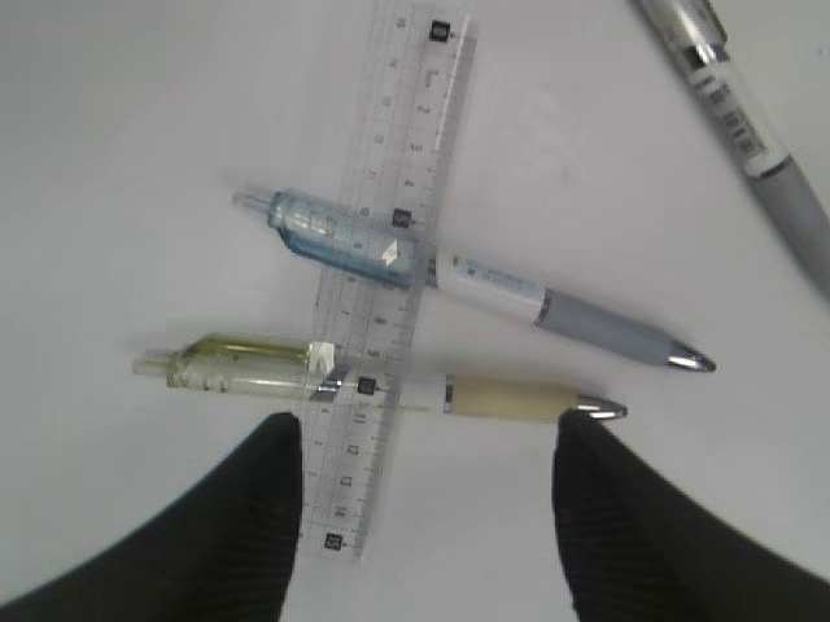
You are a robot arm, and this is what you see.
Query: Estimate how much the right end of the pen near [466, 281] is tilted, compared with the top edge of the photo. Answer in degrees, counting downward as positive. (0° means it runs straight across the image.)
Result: 19
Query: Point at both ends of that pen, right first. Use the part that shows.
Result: [715, 367] and [233, 200]
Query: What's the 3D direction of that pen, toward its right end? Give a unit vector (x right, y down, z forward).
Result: [0.95, 0.33, 0.02]
